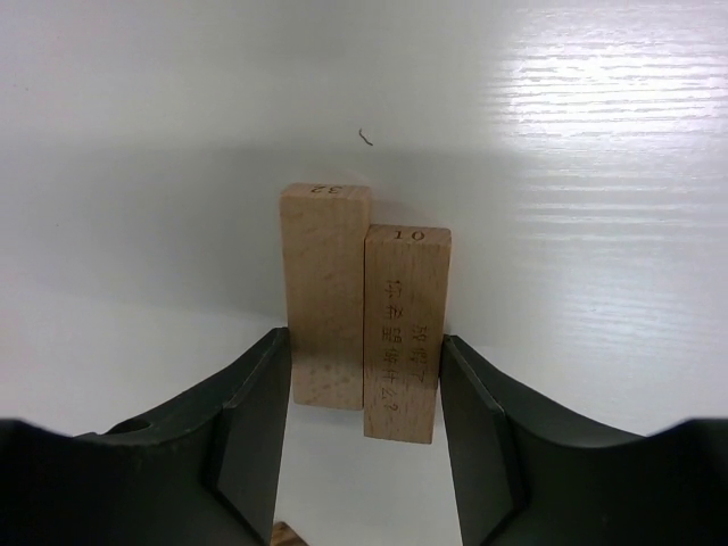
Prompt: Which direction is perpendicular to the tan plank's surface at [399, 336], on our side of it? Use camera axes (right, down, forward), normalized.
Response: x=-0.14, y=0.40, z=-0.90

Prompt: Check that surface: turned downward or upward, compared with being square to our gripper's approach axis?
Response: up

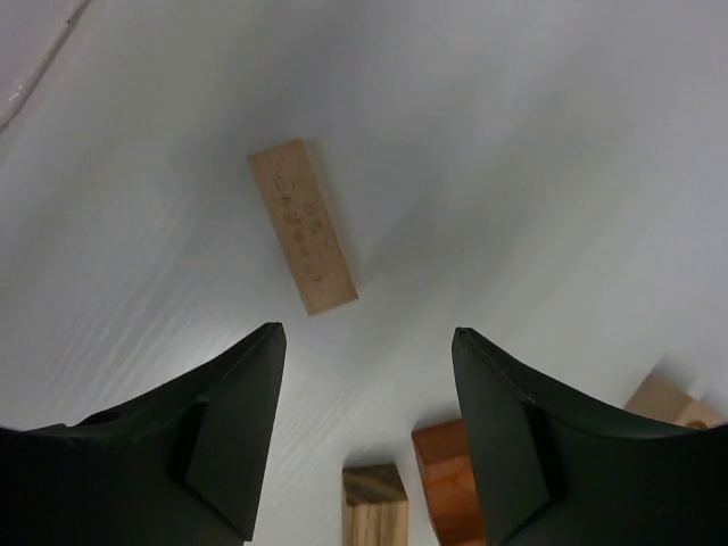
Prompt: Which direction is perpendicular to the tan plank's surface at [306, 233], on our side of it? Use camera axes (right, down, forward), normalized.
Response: x=0.08, y=0.16, z=-0.98

